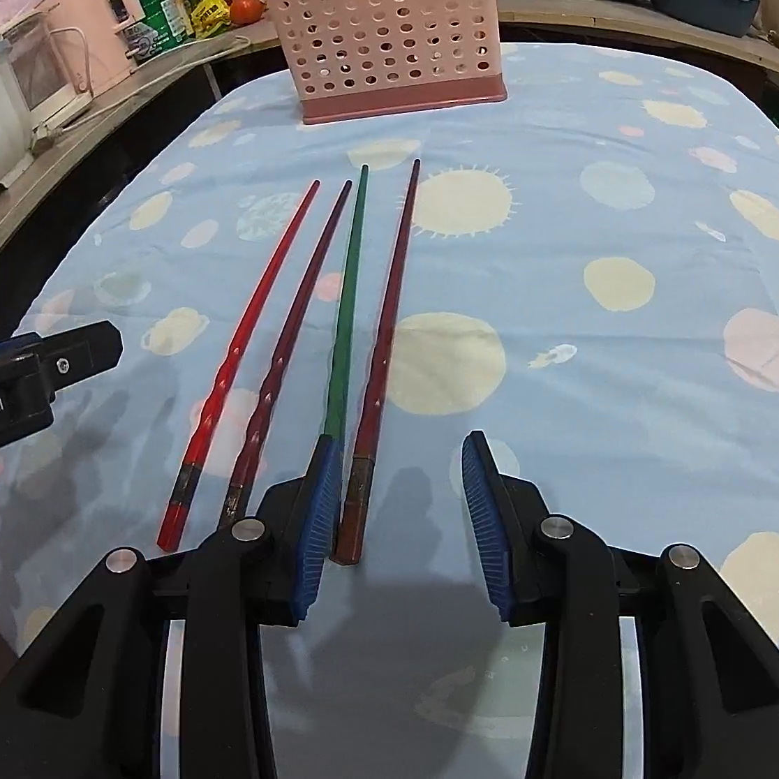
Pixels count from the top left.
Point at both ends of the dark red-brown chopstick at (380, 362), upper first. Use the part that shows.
(417, 159) and (346, 565)

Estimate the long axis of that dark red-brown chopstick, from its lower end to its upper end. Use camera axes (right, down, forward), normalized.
[0.13, -0.86, 0.48]

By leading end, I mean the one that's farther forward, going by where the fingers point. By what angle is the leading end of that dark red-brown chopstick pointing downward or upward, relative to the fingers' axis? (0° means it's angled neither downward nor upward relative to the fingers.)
39 degrees up.

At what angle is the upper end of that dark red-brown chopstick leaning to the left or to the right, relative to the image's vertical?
10 degrees right.

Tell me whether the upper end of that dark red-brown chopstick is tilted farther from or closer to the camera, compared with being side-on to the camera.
Farther.

